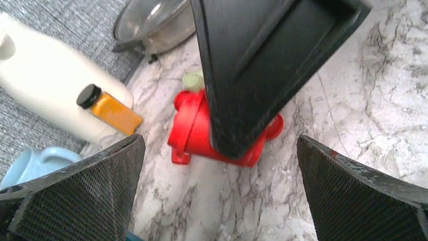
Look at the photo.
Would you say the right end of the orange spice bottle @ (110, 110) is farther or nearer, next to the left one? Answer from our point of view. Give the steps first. Ends: right (136, 129); left (82, 91)
Axis, left to right (right, down, forward): (0.57, 0.54, 0.62)
Result: farther
